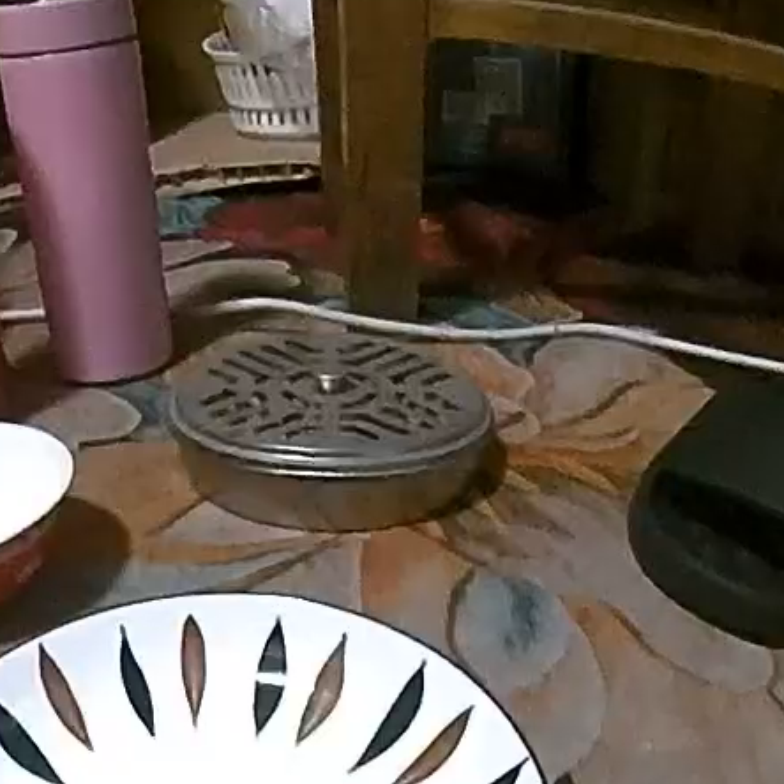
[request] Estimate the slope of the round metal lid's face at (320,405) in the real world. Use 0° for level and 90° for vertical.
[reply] 2 deg.
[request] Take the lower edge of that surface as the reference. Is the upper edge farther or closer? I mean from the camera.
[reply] Farther.
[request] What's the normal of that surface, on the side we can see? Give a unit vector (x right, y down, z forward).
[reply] x=0.04, y=-0.90, z=-0.43
